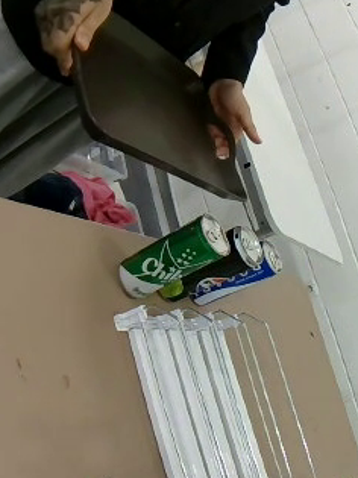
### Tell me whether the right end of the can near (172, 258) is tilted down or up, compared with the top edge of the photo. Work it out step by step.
Ends: right (222, 231); left (122, 285)
Result: Up.

